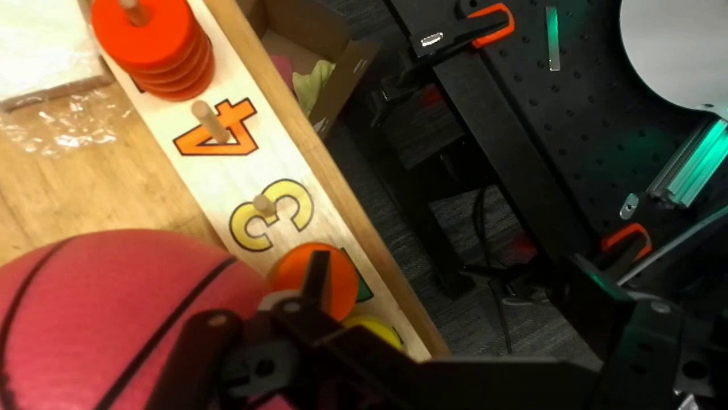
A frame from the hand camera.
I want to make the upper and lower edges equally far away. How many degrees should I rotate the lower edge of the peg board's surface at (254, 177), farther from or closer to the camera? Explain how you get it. Normal (right, down, forward): (0.11, -0.07, -0.99)
Result: Turn it 8° farther from the camera.
